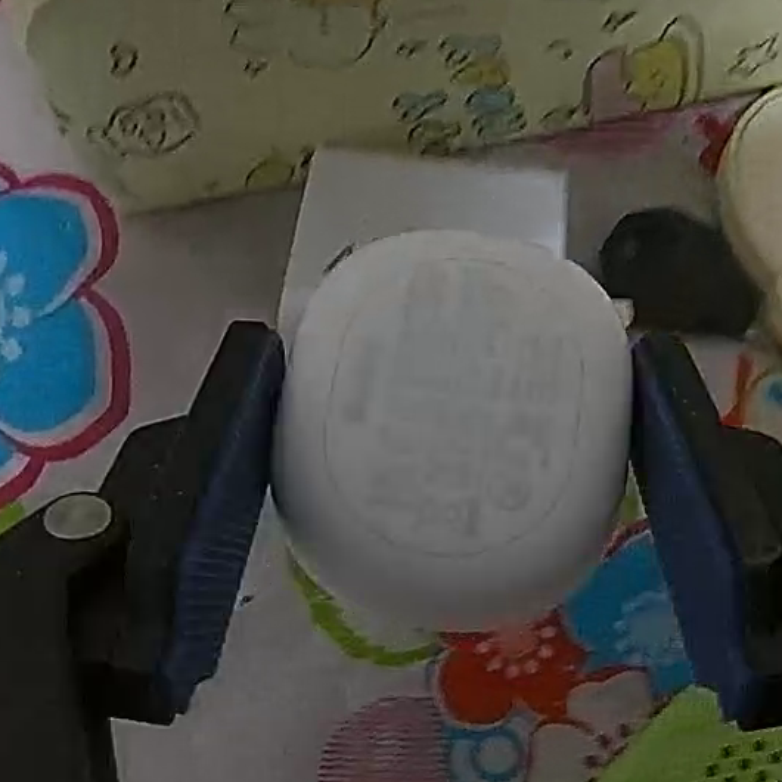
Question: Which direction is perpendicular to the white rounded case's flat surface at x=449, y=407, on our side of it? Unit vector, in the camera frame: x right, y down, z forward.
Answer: [-0.07, -0.33, -0.94]

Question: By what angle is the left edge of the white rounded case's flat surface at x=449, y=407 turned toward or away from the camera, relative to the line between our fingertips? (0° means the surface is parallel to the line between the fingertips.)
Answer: Away by 2°

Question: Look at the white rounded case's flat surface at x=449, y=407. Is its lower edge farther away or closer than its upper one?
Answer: Closer

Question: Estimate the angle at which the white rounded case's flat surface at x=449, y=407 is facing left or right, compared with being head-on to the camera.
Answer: Left by 1°

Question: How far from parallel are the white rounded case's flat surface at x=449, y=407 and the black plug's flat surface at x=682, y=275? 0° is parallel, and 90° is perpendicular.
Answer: 4°

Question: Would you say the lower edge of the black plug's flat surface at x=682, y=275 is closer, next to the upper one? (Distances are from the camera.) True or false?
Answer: True

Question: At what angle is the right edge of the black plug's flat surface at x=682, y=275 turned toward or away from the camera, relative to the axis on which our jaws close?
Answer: Away by 1°

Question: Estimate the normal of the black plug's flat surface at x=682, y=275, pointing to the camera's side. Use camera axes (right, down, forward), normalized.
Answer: [-0.03, -0.28, -0.96]

